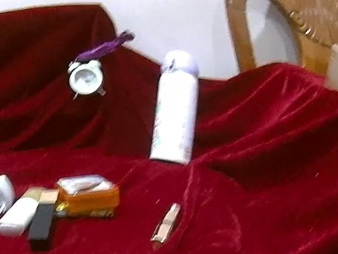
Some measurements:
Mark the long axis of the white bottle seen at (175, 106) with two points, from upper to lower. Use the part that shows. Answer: (179, 50) and (170, 162)
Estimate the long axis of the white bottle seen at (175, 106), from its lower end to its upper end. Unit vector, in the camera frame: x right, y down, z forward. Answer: x=0.13, y=-0.96, z=0.23
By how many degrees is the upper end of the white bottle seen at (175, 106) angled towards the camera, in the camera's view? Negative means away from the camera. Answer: -17
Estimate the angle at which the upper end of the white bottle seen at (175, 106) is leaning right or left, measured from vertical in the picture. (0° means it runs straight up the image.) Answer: 5° right
